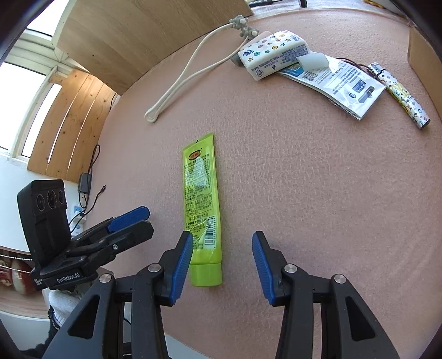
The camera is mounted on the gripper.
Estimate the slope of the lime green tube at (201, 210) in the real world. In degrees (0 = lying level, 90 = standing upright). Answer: 6 deg
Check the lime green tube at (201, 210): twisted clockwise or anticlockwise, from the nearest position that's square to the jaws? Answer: Anticlockwise
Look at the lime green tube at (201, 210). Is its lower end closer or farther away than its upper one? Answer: Closer
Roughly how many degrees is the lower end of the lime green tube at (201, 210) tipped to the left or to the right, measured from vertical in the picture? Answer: Right by 6 deg
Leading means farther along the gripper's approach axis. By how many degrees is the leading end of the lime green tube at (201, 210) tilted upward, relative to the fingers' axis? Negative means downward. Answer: 49
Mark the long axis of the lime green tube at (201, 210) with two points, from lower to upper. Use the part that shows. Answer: (211, 286) and (195, 133)
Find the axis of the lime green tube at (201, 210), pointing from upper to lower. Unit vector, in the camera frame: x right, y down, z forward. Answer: x=0.14, y=0.86, z=-0.50
